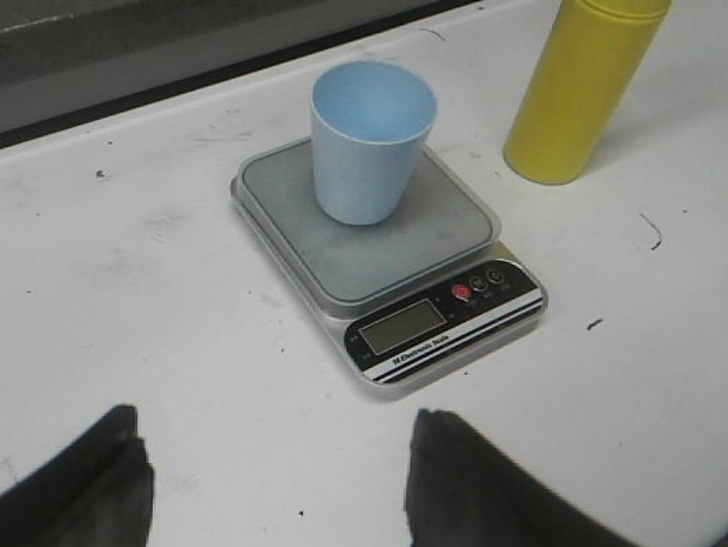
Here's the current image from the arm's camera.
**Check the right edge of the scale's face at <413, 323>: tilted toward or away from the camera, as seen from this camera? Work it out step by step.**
Normal (right, down, forward): x=0.21, y=-0.54, z=-0.81
Result: away

